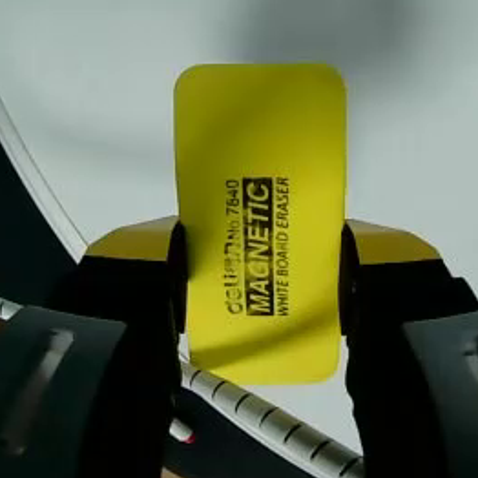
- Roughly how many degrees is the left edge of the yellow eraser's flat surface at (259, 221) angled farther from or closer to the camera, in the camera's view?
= Farther by 2 degrees
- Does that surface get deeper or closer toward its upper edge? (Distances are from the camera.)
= Closer
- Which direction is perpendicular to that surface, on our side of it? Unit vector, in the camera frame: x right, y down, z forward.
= [-0.08, 0.32, -0.94]
